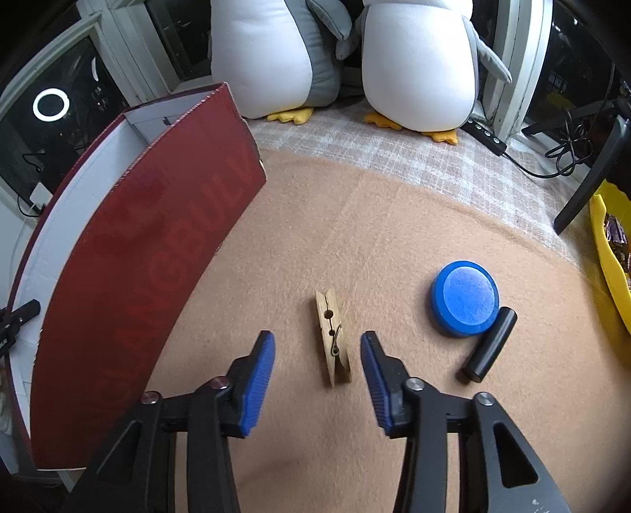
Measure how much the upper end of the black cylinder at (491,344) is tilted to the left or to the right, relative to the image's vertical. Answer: to the right by 31°
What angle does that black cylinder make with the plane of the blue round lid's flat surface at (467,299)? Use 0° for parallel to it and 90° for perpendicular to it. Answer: 2°
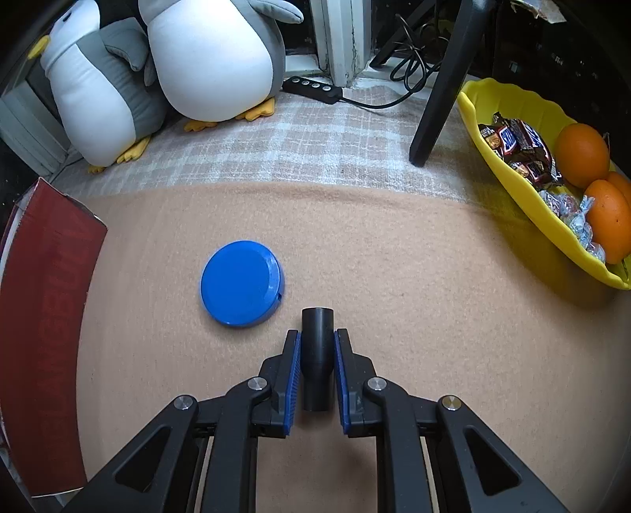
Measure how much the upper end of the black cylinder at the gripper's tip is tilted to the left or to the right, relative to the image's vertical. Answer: to the left by 1°
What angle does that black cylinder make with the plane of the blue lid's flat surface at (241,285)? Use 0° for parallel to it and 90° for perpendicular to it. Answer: 0°
